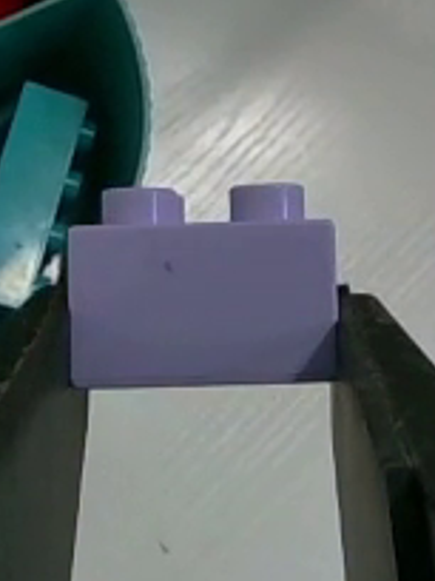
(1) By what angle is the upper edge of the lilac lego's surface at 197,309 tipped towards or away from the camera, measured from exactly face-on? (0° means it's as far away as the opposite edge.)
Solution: 6 degrees towards
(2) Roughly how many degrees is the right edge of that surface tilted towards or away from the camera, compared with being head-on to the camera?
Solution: 4 degrees towards
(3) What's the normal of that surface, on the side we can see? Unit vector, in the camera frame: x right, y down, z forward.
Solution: [-0.04, 0.09, -0.99]
